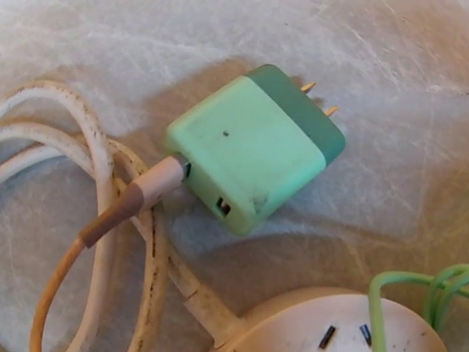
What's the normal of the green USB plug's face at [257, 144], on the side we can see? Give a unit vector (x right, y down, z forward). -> [0.11, -0.27, -0.96]
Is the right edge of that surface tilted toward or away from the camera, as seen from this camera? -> away from the camera
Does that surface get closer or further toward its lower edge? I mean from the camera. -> closer
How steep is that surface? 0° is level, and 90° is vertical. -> 4°
